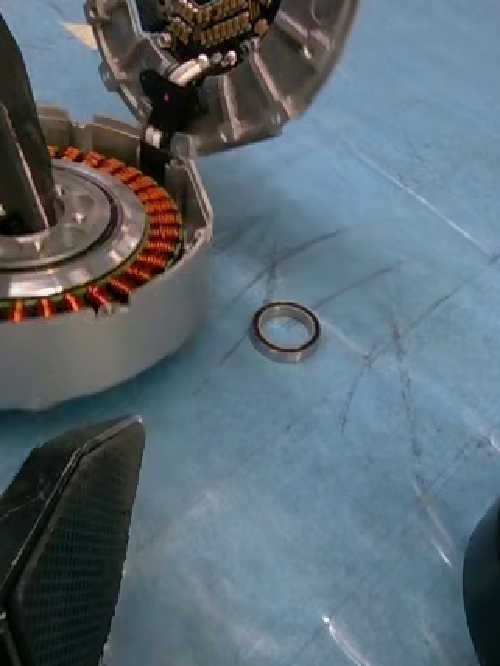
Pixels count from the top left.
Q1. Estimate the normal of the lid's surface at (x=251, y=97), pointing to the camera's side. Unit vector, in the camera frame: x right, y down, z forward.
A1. x=-0.67, y=0.26, z=-0.69

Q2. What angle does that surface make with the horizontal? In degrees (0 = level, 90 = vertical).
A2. 74°

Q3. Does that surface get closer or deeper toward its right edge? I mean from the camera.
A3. closer

